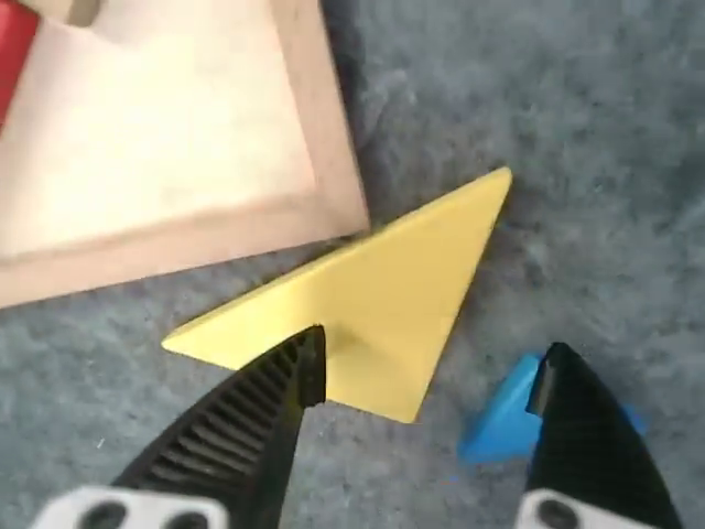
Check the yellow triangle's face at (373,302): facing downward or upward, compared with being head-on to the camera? down
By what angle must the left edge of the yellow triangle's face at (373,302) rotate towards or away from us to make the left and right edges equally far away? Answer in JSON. {"turn": "towards", "degrees": 2}
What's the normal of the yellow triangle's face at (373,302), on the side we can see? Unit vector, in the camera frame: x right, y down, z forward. (-0.07, 0.35, -0.93)
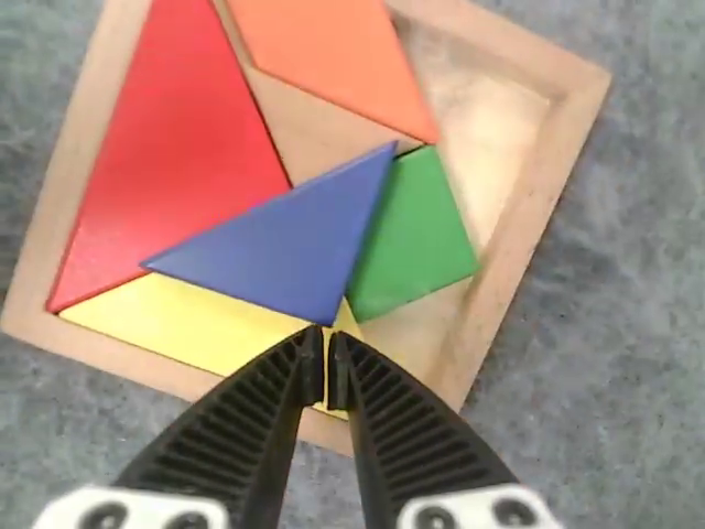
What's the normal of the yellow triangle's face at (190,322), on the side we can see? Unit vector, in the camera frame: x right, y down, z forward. (0.05, 0.12, -0.99)
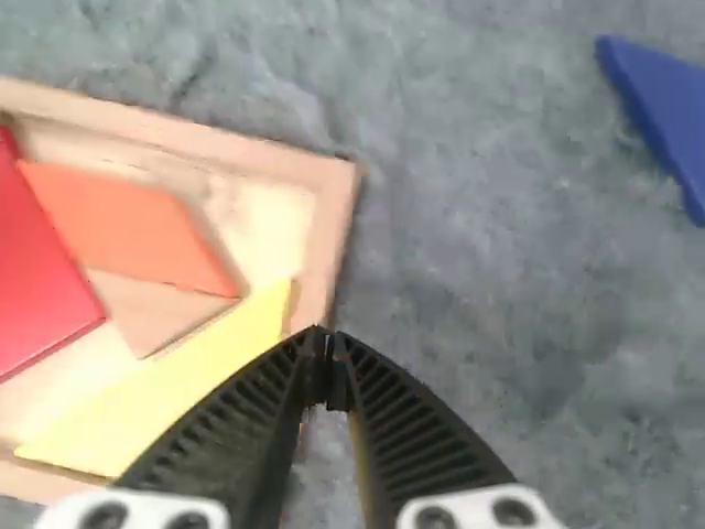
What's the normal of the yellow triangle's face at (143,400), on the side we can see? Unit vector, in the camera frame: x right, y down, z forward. (-0.05, -0.05, -1.00)
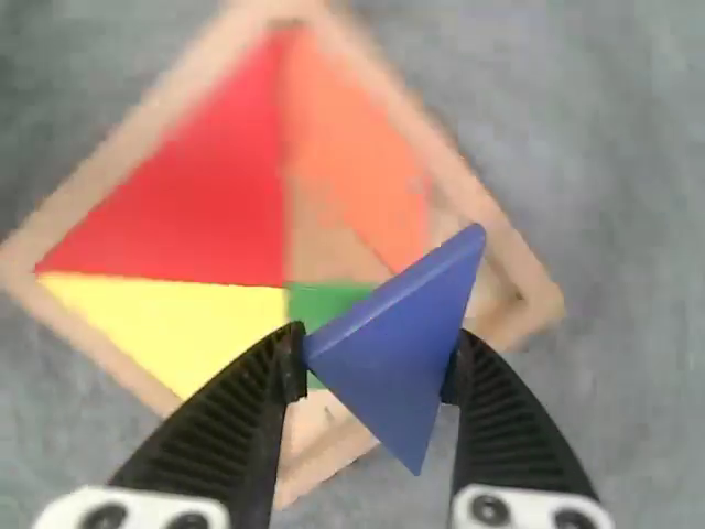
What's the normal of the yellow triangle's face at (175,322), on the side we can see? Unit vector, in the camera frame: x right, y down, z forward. (0.08, 0.28, -0.96)
